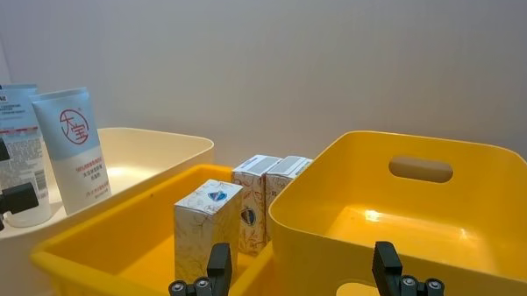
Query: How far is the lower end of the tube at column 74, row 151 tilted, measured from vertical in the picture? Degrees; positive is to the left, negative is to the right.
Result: -14
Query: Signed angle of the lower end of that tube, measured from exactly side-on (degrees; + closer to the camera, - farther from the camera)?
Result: -4
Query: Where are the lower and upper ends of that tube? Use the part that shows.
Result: column 89, row 209 and column 59, row 89
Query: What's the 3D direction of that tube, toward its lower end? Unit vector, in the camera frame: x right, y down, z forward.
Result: [0.12, 0.98, 0.13]
